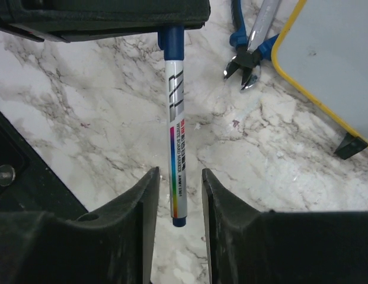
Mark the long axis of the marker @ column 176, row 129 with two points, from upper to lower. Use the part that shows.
column 173, row 26 and column 179, row 226

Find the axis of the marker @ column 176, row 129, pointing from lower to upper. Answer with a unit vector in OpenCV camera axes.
(-0.02, -0.97, -0.24)

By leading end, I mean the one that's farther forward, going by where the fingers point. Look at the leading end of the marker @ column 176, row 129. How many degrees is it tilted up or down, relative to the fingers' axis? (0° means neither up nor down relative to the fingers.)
55 deg up

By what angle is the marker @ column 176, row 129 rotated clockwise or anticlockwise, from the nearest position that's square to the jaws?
0 deg

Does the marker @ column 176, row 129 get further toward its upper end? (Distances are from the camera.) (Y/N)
N

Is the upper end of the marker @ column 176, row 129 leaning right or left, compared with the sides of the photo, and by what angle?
2 deg left

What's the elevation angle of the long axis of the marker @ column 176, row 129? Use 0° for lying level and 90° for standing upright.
20 deg

